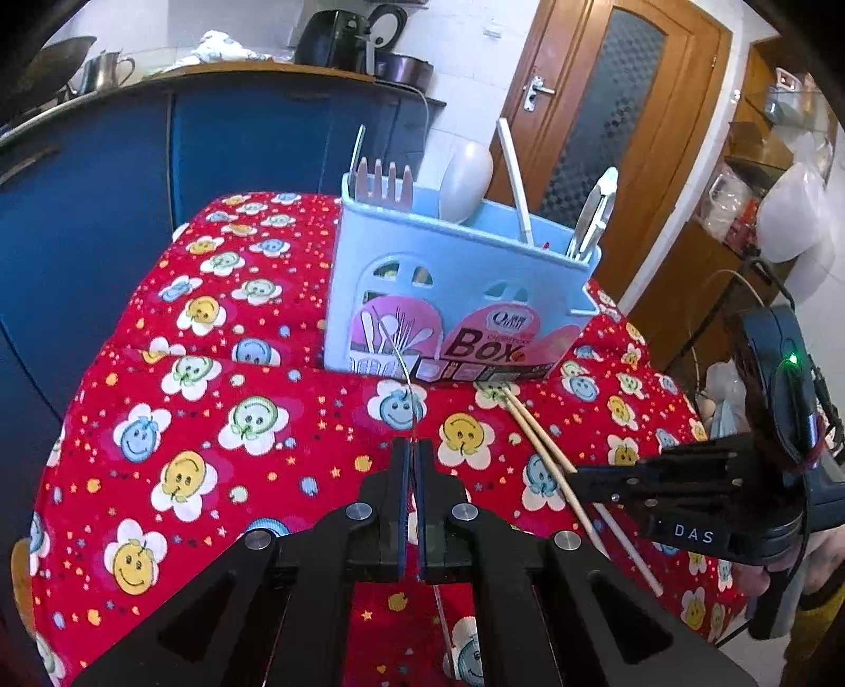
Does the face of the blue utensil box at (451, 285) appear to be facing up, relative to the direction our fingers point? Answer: No.
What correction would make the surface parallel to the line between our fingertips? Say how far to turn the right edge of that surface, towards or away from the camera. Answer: Turn it 3° towards the camera.
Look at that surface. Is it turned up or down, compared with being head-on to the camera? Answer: Down.
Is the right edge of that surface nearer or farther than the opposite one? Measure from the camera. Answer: Farther.
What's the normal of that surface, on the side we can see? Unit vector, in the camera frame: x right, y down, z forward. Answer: (0.07, 0.66, -0.75)
